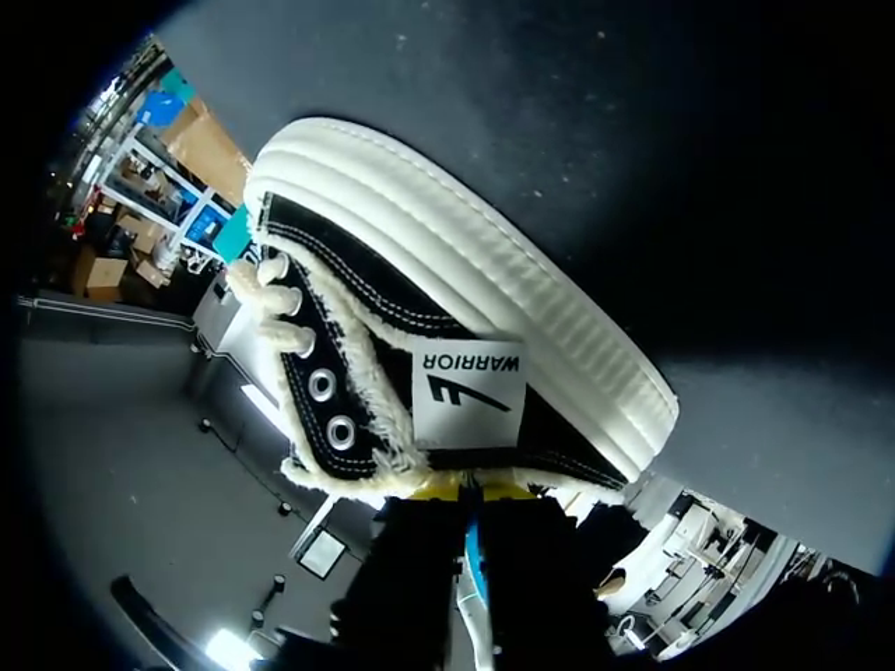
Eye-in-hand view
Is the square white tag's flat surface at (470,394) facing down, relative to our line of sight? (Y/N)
Y
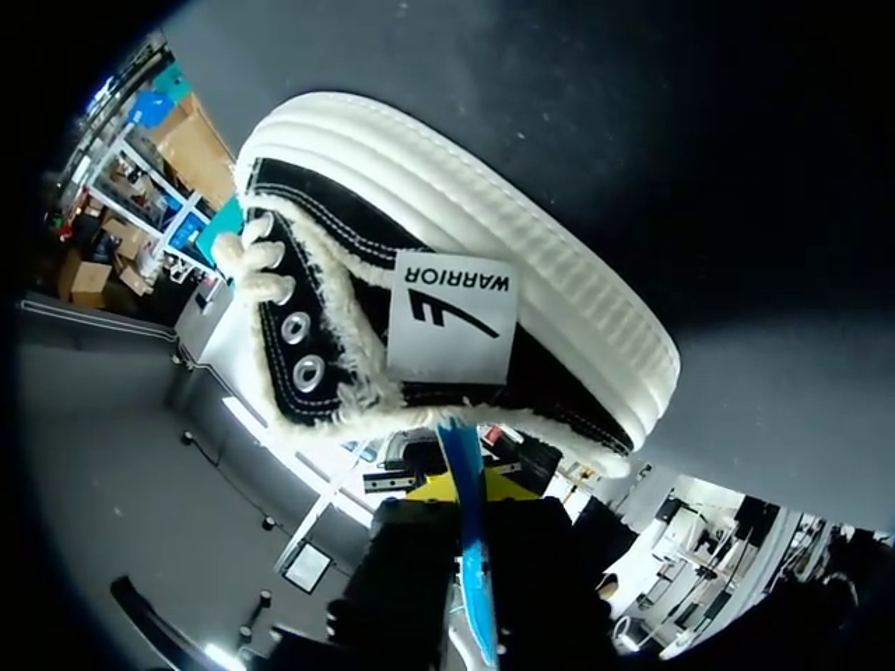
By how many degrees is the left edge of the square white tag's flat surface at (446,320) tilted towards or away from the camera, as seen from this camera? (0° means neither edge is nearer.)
Towards by 3 degrees.
